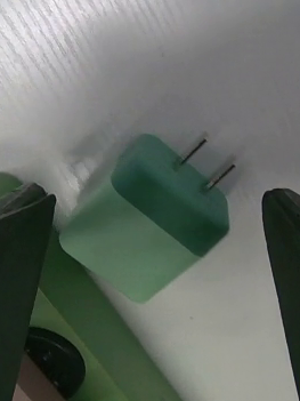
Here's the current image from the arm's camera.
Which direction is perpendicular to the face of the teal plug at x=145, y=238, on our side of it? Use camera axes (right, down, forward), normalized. [-0.13, 0.45, -0.88]
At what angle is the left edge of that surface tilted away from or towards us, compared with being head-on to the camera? Away from us by 9°
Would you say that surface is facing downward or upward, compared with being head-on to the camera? Downward
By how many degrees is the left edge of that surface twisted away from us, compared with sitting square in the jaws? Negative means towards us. 6
